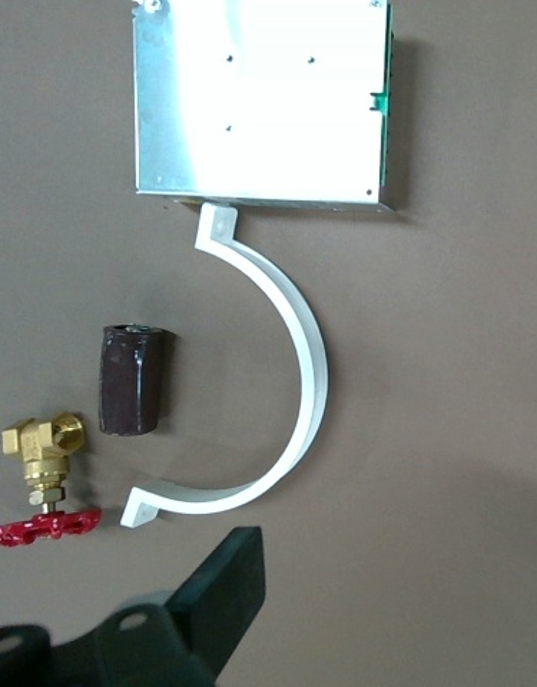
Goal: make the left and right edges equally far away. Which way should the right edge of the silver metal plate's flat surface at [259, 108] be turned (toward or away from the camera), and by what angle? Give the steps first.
Normal (right, down, forward): [-0.42, 0.12, -0.90]
Result: Turn it away from the camera by 26 degrees.
